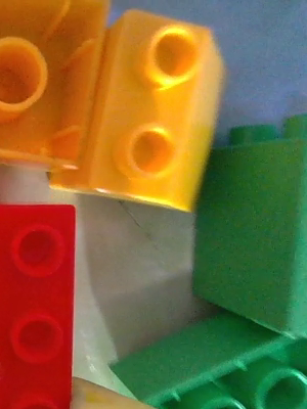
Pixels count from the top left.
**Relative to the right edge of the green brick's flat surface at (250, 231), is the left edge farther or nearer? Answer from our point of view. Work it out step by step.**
Normal (right, down, forward): [-0.87, 0.00, -0.49]
Result: Farther.

